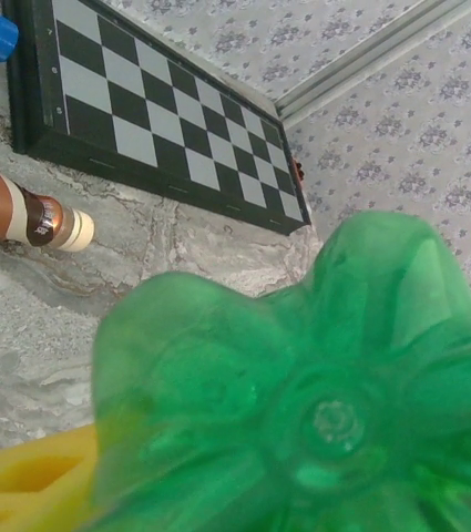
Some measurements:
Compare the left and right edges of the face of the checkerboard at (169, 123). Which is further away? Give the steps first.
Normal (right, down, forward): [0.70, -0.38, -0.60]
Result: The right edge

